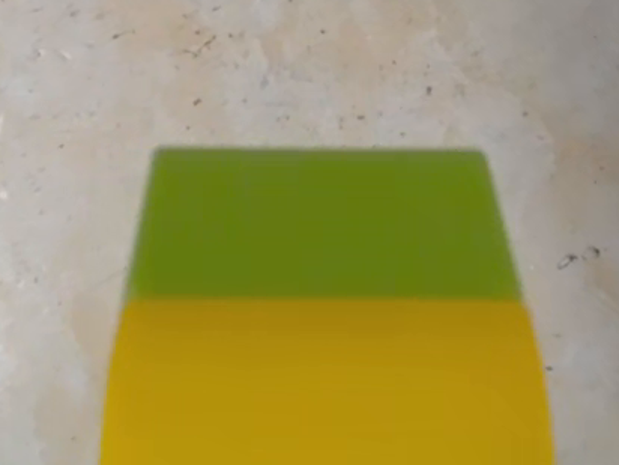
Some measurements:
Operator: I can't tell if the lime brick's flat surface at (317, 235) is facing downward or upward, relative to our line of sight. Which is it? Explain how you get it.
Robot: Normal (right, down, forward): (0.01, -0.79, -0.62)
Result: upward
